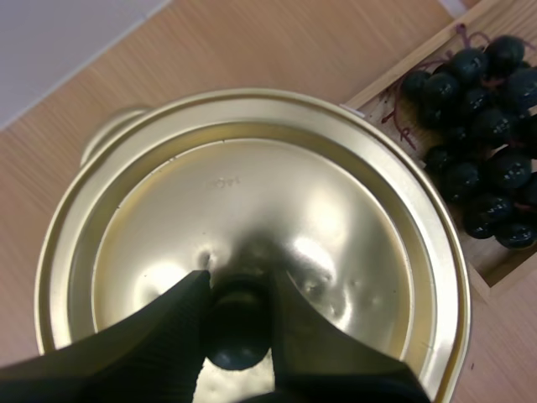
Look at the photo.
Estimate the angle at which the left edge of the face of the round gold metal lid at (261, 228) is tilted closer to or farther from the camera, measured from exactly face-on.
farther from the camera by 4°
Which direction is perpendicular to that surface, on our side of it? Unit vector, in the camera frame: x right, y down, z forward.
[-0.04, 0.02, -1.00]
